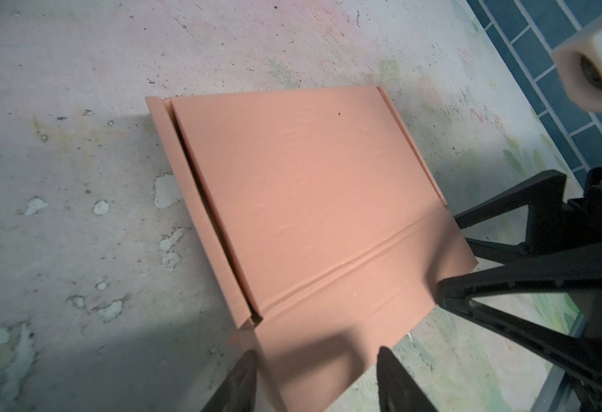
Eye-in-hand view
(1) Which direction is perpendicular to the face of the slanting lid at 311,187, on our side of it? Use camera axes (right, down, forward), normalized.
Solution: [0.35, -0.41, -0.84]
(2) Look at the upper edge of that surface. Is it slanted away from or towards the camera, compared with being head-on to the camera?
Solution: away
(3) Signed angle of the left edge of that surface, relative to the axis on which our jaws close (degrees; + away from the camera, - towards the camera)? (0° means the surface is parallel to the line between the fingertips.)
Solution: -23
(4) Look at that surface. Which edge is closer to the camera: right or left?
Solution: left
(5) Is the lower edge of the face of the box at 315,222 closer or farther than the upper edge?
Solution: closer
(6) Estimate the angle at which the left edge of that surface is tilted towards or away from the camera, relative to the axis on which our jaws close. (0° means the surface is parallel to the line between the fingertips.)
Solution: 23° towards
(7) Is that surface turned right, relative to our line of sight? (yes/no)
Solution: yes
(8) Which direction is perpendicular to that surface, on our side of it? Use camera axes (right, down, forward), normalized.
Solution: [0.35, -0.41, -0.84]
